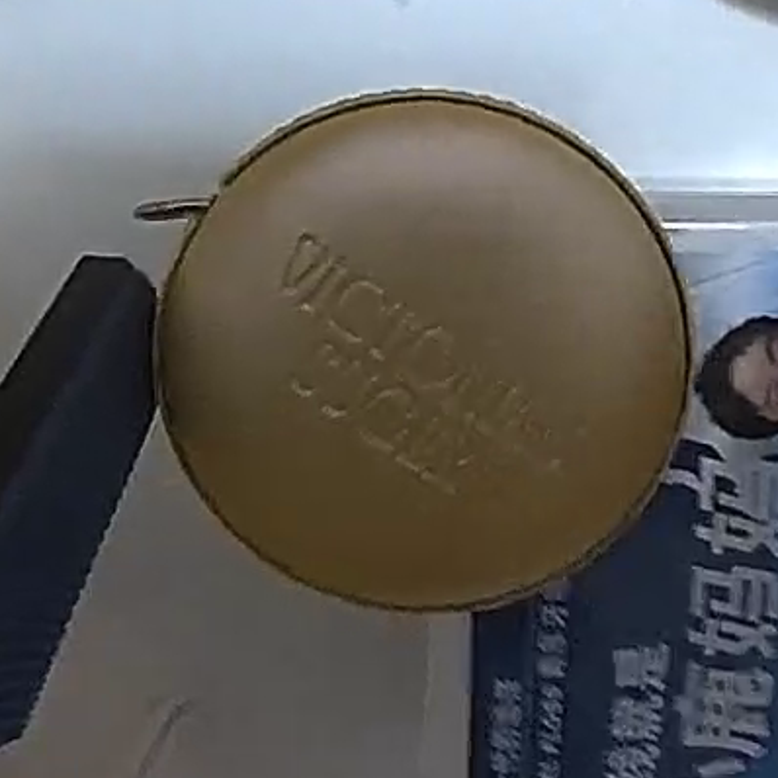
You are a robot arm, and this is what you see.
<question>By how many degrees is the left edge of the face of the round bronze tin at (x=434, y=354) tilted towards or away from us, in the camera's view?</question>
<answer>2 deg away</answer>
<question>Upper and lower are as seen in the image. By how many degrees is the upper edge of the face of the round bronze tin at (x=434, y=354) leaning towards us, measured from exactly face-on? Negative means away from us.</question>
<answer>12</answer>
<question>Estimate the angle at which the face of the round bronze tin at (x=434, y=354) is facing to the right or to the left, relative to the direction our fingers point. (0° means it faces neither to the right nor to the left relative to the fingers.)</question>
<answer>0 deg</answer>
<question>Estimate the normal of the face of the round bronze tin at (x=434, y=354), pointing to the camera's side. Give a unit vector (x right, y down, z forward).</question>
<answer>[-0.07, 0.23, -0.97]</answer>
